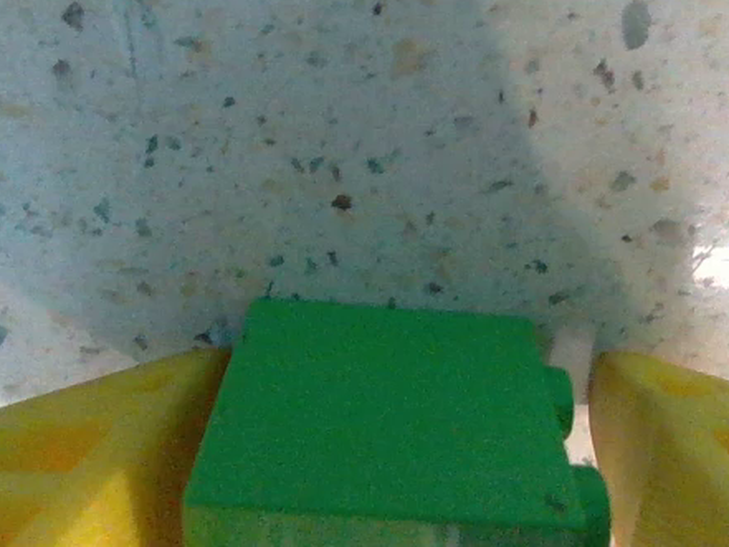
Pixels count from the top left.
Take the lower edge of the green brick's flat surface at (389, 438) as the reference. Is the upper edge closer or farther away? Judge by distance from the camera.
farther away
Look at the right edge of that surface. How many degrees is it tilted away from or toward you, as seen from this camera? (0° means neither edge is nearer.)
away by 5°
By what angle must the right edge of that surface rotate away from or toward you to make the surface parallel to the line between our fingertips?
turn it toward me by 5°
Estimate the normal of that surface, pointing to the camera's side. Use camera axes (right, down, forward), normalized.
[0.05, -0.82, -0.57]
